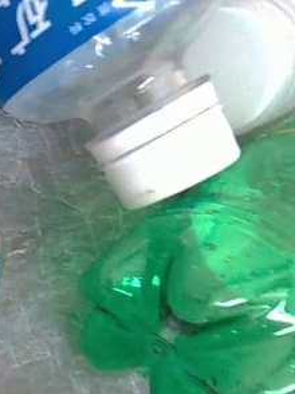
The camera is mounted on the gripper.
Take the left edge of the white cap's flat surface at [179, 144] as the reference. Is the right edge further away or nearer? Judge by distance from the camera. further away
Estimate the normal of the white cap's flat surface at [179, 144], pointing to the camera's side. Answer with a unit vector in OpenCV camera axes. [0.45, 0.09, -0.89]
